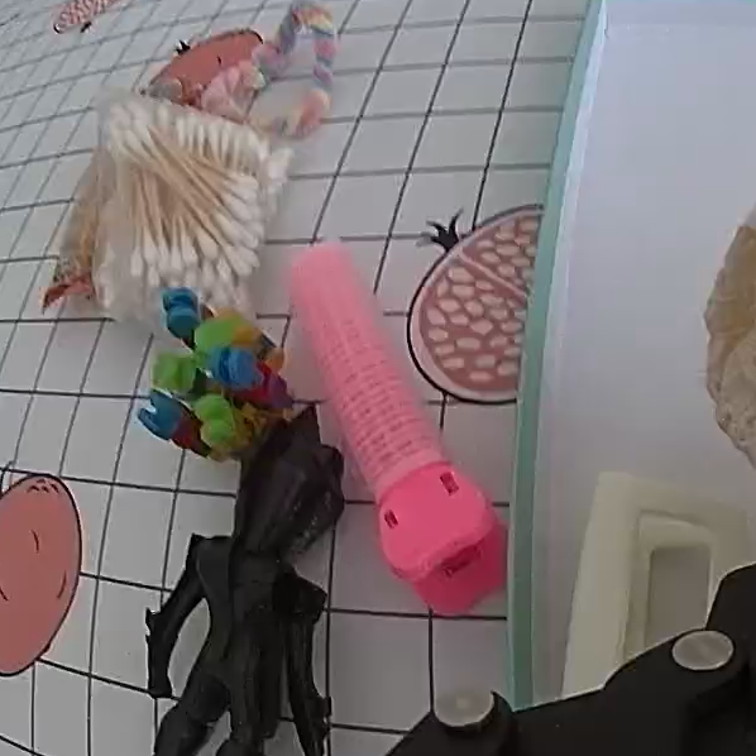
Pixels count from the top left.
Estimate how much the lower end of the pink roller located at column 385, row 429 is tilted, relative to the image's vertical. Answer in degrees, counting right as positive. 25
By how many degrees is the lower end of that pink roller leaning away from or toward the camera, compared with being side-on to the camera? 38° toward the camera
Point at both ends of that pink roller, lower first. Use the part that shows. column 478, row 602 and column 310, row 247
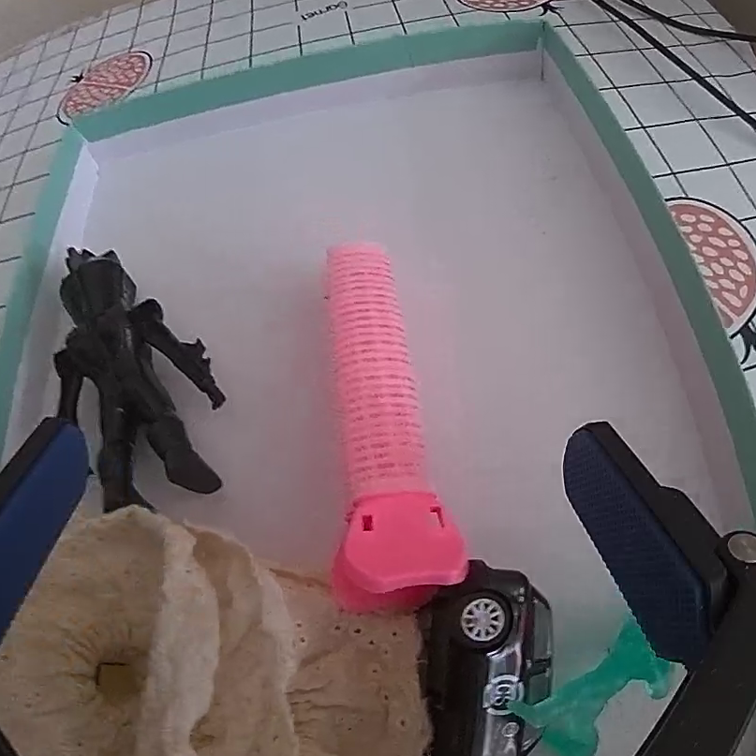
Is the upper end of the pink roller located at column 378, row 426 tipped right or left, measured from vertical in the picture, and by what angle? 8° left
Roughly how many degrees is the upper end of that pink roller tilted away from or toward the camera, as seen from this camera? 29° away from the camera
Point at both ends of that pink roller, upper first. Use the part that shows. column 351, row 243 and column 403, row 608
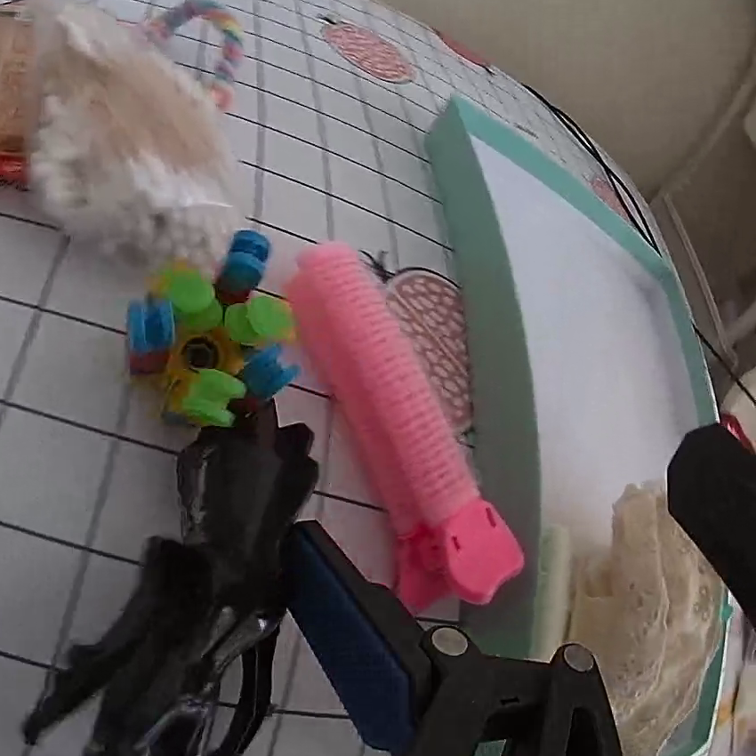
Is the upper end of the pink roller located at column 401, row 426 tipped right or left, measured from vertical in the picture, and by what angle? 24° left
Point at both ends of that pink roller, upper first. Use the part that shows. column 309, row 249 and column 468, row 611
